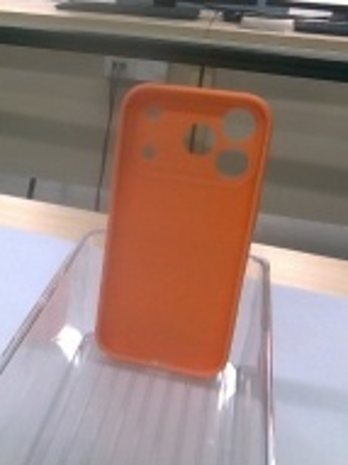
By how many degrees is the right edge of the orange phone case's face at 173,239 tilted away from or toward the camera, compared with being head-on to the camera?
Toward by 5 degrees
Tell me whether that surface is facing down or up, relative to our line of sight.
Down
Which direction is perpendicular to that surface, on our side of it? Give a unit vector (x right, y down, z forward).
(-0.09, 0.21, -0.97)
